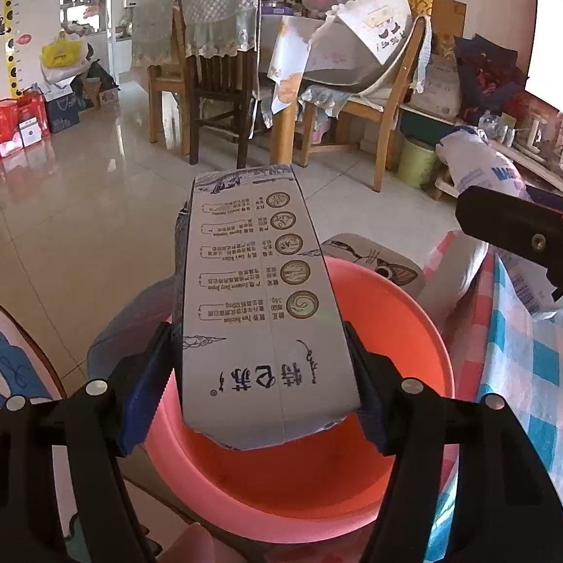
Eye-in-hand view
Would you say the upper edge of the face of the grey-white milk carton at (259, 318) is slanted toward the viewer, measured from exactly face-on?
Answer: no
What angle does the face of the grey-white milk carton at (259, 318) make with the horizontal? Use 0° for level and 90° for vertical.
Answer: 8 degrees
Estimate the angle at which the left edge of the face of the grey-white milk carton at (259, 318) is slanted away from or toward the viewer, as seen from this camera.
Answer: away from the viewer by 4 degrees
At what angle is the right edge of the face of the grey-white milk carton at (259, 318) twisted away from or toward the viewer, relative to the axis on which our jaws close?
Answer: toward the viewer by 4 degrees
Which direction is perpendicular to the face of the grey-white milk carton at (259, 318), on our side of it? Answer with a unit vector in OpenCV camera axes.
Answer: (0.00, -0.58, -0.81)
